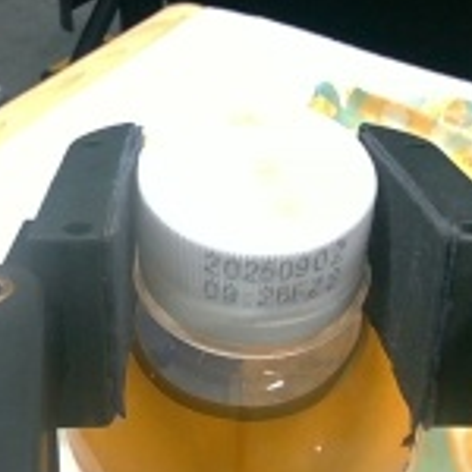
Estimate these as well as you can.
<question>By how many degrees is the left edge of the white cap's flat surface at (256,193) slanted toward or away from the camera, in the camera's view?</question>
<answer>5 deg toward the camera</answer>
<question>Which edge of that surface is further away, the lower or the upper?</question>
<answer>the upper edge</answer>
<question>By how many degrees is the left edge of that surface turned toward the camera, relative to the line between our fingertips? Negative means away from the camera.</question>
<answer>0</answer>
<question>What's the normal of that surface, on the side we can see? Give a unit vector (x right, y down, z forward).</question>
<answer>[0.04, -0.72, -0.69]</answer>
